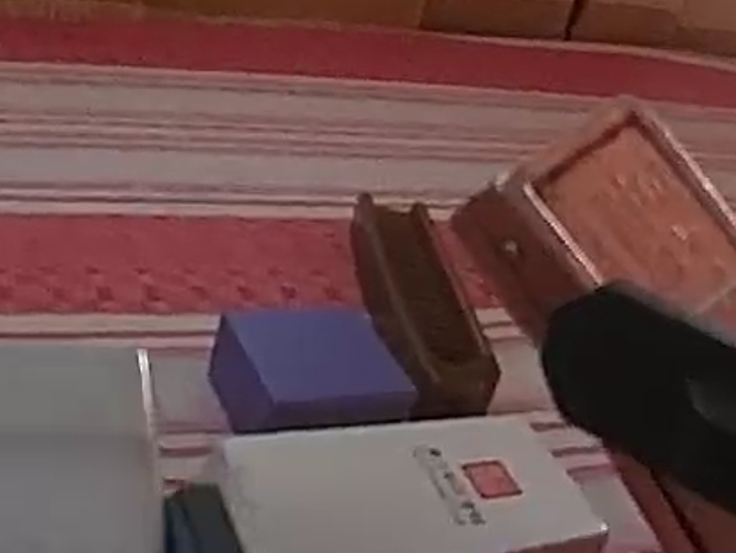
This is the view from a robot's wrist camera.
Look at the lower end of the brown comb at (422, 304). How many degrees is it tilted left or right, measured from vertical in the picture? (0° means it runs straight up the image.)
Right by 25 deg.
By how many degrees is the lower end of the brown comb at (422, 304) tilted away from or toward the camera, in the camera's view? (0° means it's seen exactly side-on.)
Toward the camera by 53 deg.
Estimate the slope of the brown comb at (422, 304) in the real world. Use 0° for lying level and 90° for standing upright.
1 deg.
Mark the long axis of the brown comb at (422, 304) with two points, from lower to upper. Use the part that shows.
(474, 419) and (368, 190)
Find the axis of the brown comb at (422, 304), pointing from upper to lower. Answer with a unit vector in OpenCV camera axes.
(0.23, 0.54, -0.81)
